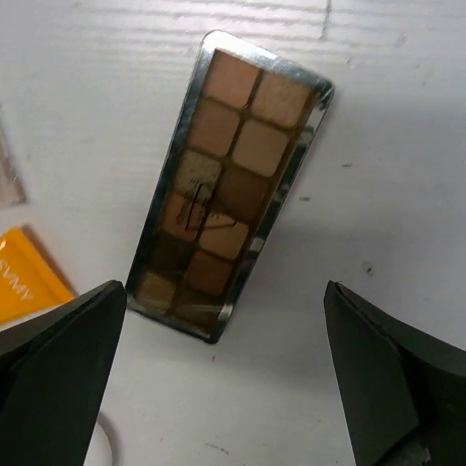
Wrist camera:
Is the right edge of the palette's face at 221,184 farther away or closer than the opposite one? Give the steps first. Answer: Normal (right, down, forward): [-0.17, 0.35, -0.92]
Result: closer
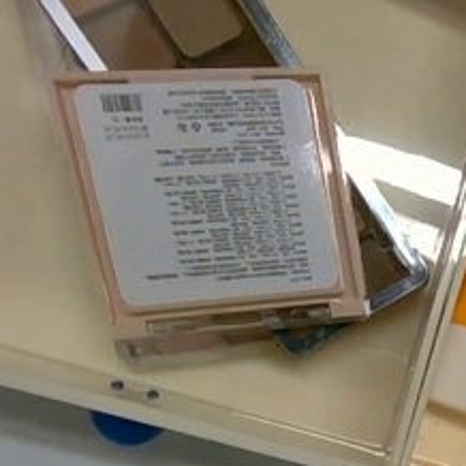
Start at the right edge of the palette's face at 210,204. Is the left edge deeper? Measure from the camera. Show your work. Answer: Normal (right, down, forward): [-0.16, -0.14, -0.98]
Result: yes
